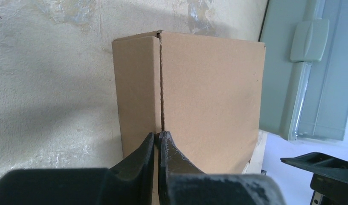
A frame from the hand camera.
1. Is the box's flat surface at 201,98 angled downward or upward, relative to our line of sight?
downward
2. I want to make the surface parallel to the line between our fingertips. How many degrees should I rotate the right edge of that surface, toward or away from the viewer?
turn it 47° toward the viewer
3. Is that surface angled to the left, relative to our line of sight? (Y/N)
N
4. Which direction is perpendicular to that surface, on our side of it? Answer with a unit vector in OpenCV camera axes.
x=0.75, y=0.14, z=-0.65
